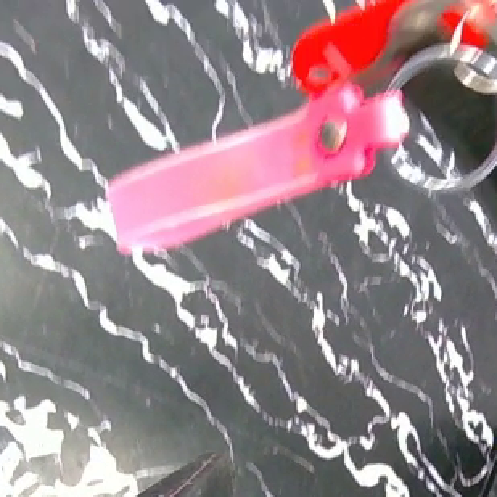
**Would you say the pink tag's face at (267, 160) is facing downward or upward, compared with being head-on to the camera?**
Up

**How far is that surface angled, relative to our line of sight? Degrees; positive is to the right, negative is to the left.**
-26

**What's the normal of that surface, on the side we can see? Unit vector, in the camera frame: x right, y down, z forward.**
x=-0.45, y=-0.08, z=-0.89

